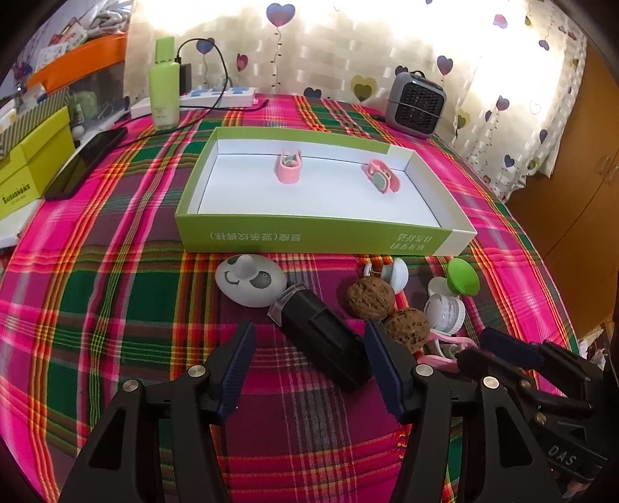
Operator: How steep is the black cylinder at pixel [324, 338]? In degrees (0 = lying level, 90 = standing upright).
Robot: 6 degrees
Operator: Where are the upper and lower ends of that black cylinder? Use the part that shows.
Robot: [282, 292] and [366, 382]
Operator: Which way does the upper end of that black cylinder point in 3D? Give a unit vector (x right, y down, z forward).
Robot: [-0.67, -0.69, 0.29]
